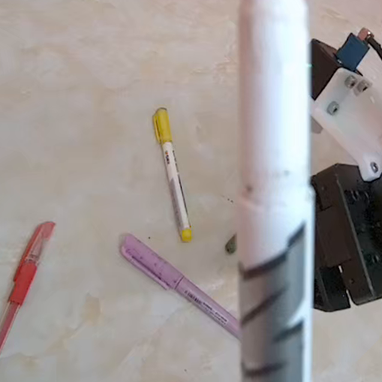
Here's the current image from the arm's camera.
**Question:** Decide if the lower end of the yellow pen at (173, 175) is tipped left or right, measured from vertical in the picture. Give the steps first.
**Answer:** Ends: lower (187, 241); upper (158, 108)
Result: Right.

